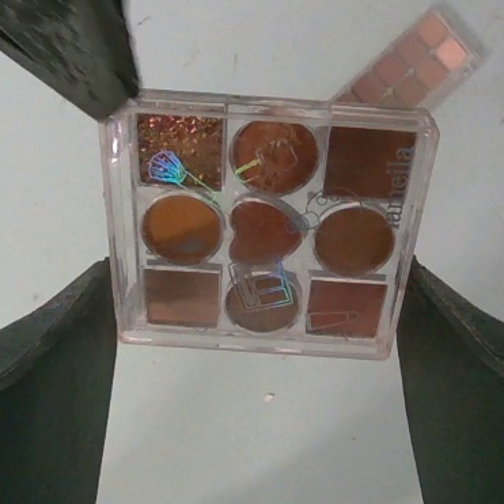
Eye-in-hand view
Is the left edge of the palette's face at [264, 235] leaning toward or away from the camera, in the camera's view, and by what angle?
2 degrees away

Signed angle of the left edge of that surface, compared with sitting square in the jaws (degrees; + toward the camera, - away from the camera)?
-2

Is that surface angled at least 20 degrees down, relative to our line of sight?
yes

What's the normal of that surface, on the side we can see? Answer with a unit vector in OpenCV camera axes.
x=-0.05, y=0.52, z=-0.85

